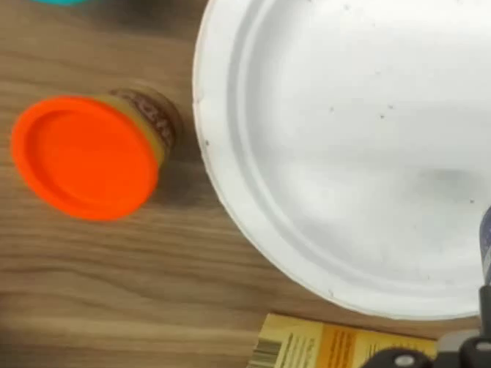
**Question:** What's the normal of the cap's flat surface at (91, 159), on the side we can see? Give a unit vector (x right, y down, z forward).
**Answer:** (-0.33, 0.42, -0.85)

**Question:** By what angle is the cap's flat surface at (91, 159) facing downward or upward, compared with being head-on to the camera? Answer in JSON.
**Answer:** {"direction": "down", "degrees": 27}

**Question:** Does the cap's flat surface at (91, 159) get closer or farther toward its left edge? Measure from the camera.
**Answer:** farther

